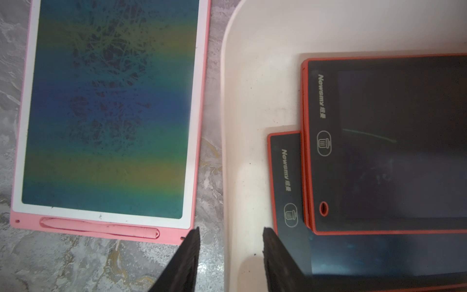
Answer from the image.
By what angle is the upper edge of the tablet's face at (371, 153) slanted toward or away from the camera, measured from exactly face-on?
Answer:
toward by 2°
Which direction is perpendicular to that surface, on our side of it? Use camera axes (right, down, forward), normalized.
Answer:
[-0.01, -0.01, -1.00]
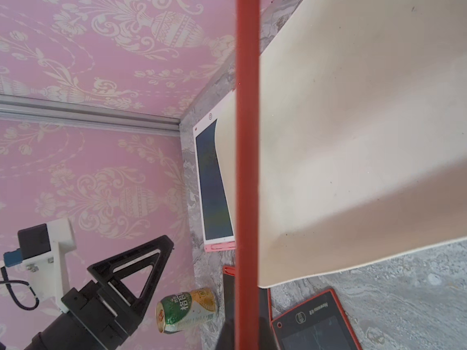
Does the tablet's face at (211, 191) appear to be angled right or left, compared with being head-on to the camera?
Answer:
left
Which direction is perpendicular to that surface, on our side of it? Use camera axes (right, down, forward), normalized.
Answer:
[-0.84, -0.01, -0.55]
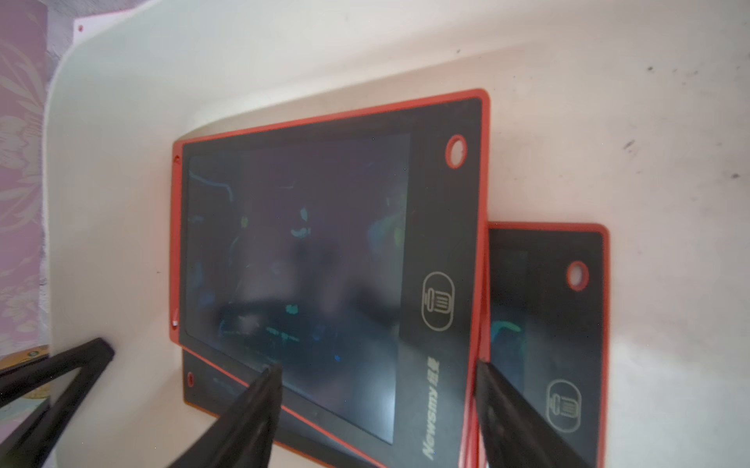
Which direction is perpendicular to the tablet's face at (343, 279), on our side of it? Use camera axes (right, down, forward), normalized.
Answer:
[-0.49, 0.02, -0.87]
